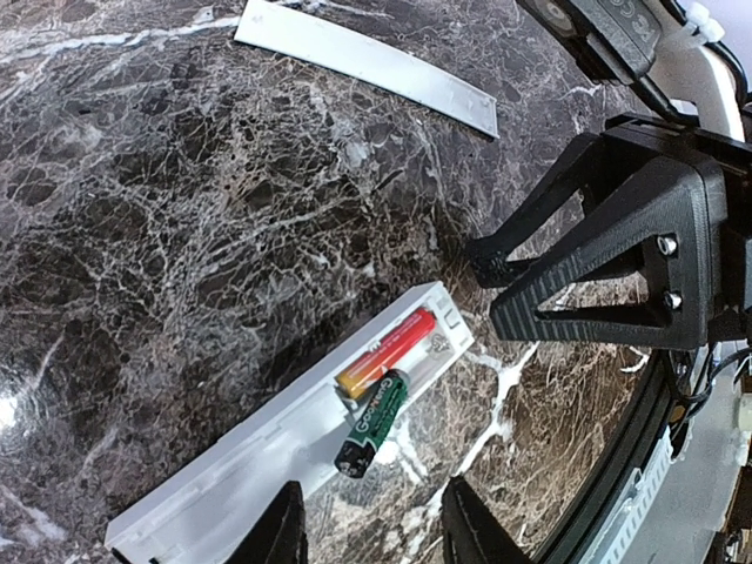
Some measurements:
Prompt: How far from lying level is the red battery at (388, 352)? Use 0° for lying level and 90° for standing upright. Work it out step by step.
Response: Ends: right (431, 314); left (344, 390)
Axis, left to right (right, down, forward): x=0.70, y=-0.53, z=0.48
Up: x=0.48, y=-0.14, z=-0.87
Result: 0°

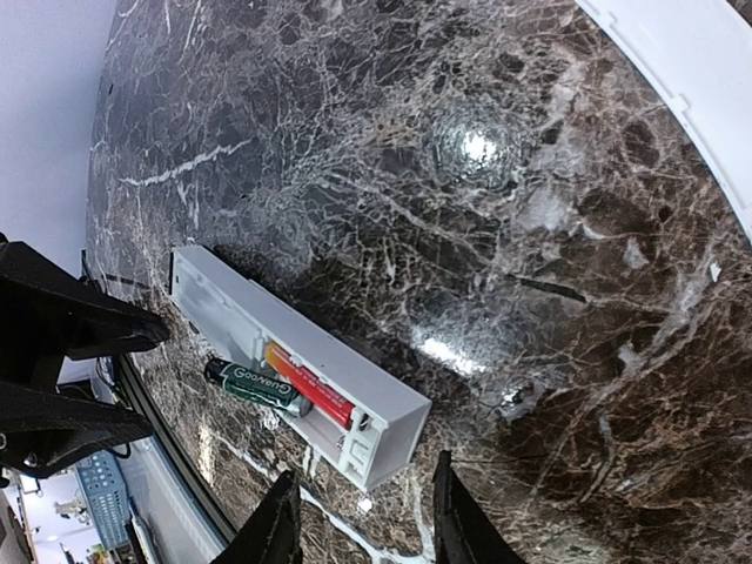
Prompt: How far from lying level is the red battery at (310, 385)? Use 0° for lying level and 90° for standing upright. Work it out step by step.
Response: Ends: right (355, 420); left (266, 349)
Axis, left to right (right, down, forward): x=0.73, y=0.35, z=-0.58
Up: x=-0.66, y=0.09, z=-0.75
Result: 1°

